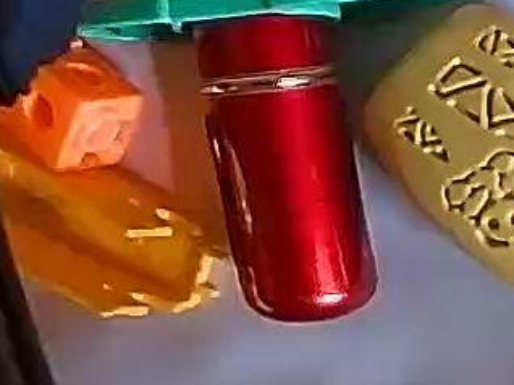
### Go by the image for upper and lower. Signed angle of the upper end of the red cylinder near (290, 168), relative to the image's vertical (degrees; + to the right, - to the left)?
-12

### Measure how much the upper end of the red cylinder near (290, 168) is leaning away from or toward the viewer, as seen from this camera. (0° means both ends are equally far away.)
toward by 7°

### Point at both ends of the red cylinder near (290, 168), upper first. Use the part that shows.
(259, 15) and (325, 319)

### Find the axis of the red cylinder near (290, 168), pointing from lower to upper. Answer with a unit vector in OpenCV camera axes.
[-0.17, -0.98, -0.14]

